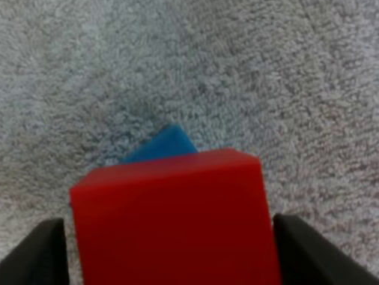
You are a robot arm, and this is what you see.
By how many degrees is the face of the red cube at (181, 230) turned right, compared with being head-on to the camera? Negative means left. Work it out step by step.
Normal (right, down, forward): [0.06, 0.00, -1.00]
Result: 2
